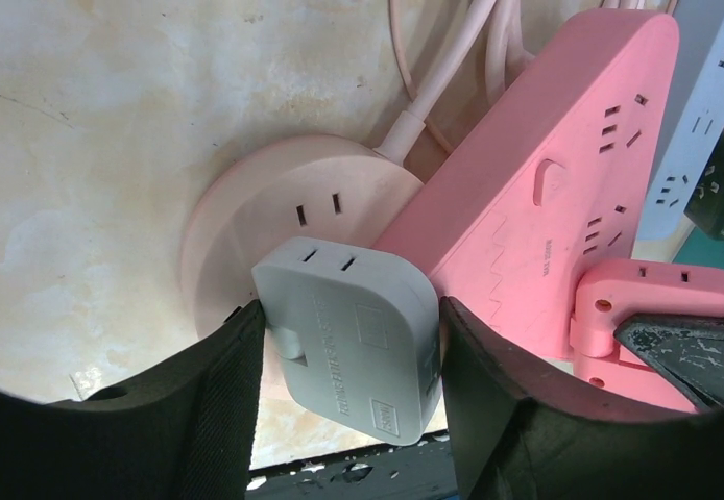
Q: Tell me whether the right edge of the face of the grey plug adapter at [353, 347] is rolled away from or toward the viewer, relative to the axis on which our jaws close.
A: Toward the viewer.
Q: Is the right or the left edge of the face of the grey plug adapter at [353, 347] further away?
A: The left edge.
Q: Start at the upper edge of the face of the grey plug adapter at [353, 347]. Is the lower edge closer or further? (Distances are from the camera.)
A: Further.
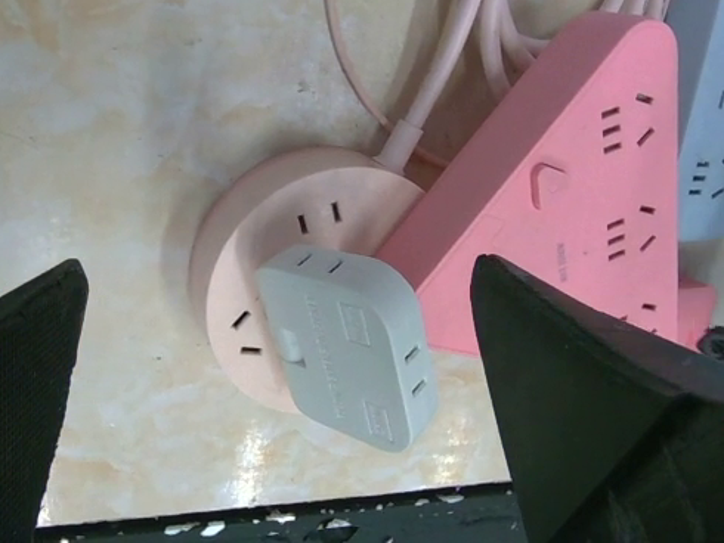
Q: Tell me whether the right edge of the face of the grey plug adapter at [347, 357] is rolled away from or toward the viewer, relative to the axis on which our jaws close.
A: Toward the viewer.
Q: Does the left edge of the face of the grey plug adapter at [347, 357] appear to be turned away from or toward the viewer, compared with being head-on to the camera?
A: Away from the viewer.
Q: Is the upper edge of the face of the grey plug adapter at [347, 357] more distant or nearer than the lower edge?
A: Nearer.
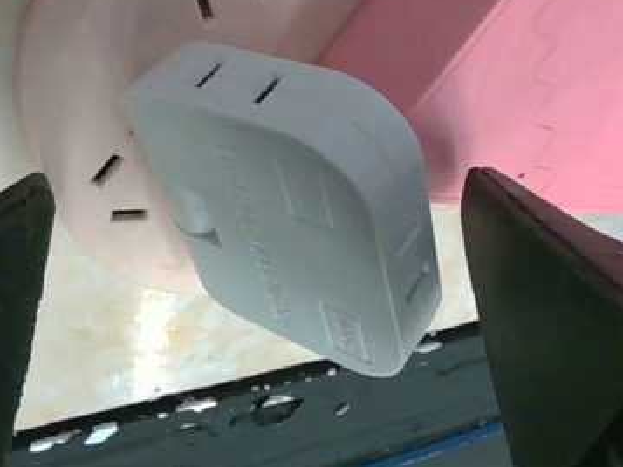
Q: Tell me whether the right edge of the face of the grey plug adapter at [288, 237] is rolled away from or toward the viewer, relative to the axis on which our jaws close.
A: Toward the viewer.
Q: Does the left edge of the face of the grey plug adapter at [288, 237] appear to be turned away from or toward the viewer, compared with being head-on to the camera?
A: Away from the viewer.
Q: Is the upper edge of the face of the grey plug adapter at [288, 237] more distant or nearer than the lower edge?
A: Nearer.
